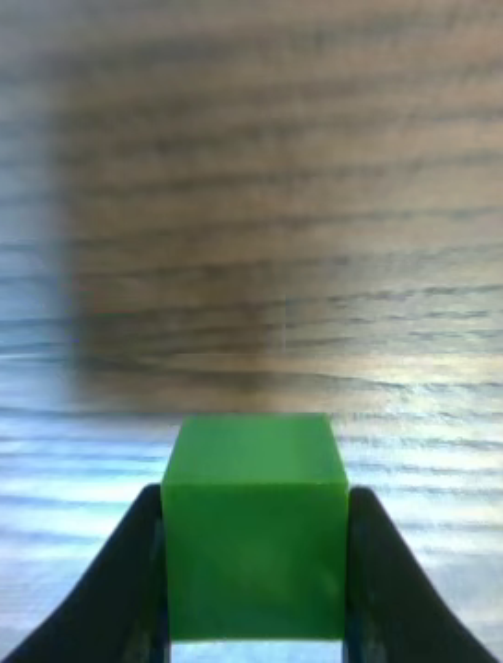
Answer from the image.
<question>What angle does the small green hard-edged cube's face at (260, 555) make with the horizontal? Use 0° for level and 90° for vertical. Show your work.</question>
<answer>Normal (right, down, forward): (0.00, 0.10, -1.00)
Up: (0.02, 0.26, -0.97)
Result: 9 degrees.</answer>
